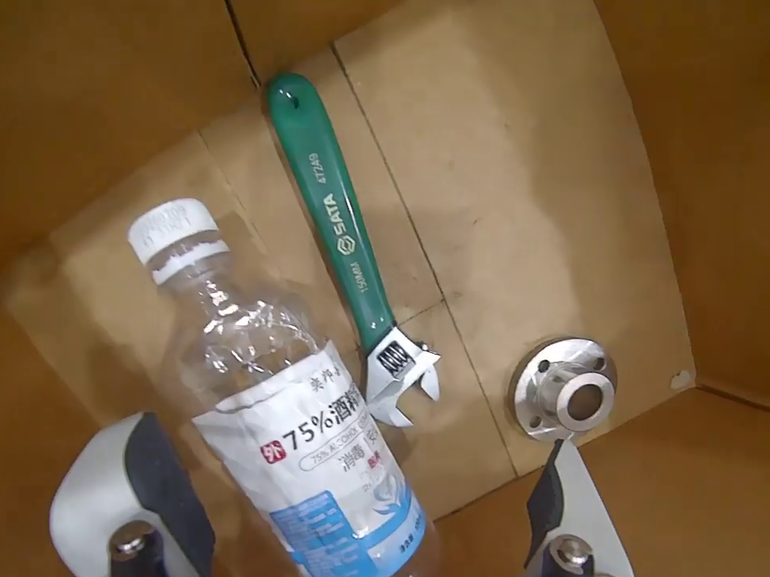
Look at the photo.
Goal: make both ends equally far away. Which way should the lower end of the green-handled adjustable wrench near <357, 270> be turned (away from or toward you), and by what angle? turn it 1° toward me
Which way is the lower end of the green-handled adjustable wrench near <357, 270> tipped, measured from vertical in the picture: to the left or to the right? right
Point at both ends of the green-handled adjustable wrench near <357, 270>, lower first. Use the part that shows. <416, 423> and <281, 75>
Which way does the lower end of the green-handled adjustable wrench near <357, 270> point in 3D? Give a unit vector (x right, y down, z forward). [0.36, 0.93, 0.08]
